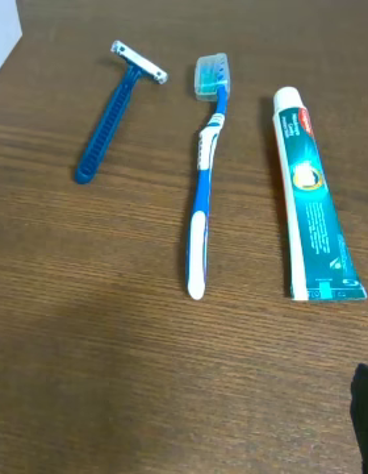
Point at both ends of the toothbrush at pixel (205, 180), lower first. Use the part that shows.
(191, 299) and (219, 53)
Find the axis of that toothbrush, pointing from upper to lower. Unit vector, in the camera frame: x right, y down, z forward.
x=-0.11, y=0.82, z=-0.57
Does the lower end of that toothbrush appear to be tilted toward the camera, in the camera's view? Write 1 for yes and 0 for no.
1
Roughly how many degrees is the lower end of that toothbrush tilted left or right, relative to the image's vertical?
Left by 6°
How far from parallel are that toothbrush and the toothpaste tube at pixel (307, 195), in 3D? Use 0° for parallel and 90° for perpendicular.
11°
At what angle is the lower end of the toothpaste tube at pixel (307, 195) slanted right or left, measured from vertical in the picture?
Right by 13°
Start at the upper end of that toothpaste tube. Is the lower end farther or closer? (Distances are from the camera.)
Closer
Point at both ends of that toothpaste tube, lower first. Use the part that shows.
(331, 303) and (282, 88)
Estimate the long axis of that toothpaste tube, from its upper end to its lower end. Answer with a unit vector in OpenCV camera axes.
x=0.05, y=0.88, z=-0.47
